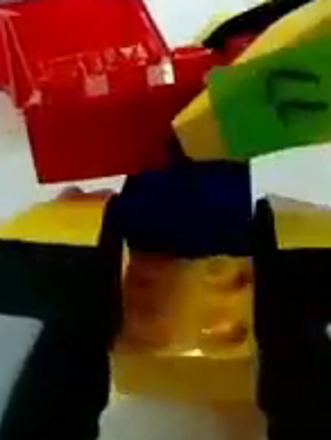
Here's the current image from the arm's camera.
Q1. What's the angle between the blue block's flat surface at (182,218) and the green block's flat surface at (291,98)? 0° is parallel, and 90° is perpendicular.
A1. 21 degrees

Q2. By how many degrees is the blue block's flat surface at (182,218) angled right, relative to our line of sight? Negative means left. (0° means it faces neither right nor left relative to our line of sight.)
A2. -4

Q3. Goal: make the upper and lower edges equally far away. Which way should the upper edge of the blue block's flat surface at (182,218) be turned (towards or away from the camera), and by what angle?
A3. turn it away from the camera by 10 degrees

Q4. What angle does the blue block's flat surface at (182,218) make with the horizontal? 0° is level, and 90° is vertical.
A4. 66 degrees

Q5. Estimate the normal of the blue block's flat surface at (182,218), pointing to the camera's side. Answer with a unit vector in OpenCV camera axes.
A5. (-0.10, 0.17, -0.98)

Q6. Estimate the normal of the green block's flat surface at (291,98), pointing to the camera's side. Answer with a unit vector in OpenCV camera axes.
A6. (-0.19, 0.49, -0.85)

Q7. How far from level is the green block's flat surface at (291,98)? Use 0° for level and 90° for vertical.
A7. 86 degrees

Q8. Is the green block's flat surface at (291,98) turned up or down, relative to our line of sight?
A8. down

